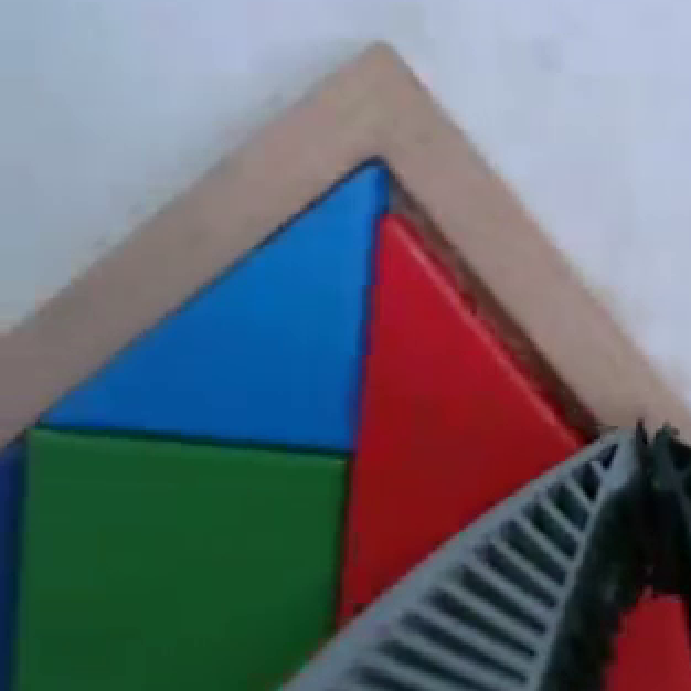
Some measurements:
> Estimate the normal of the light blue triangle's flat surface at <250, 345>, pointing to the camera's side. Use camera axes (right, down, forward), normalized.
(-0.22, 0.10, -0.97)
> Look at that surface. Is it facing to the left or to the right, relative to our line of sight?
left
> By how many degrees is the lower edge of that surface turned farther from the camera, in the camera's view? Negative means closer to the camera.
6
